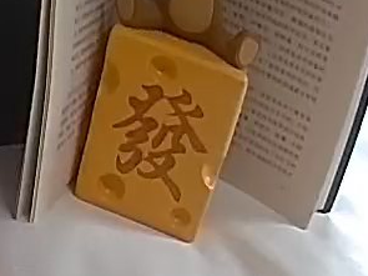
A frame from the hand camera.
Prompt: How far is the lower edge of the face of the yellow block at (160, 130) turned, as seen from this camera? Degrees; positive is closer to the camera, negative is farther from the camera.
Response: -18

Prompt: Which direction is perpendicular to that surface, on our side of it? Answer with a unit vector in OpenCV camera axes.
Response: x=-0.07, y=0.32, z=-0.94

